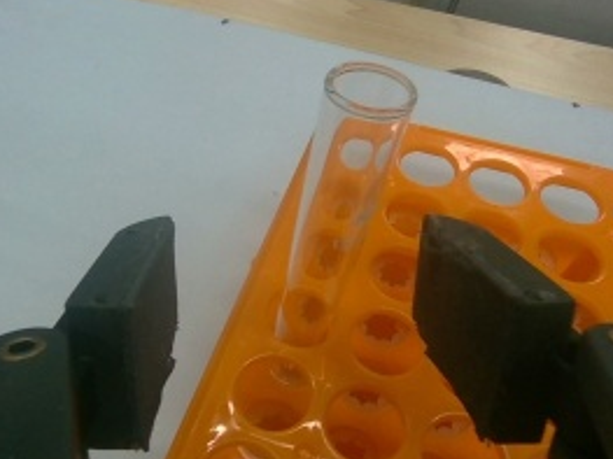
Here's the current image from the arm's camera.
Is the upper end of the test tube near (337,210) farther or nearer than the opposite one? nearer
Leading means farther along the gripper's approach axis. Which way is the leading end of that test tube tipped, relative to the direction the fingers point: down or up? down
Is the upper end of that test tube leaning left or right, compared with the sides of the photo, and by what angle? right by 17 degrees
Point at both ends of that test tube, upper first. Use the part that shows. (382,65) and (295,345)
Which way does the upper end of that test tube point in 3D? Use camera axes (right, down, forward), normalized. (0.15, -0.63, -0.76)
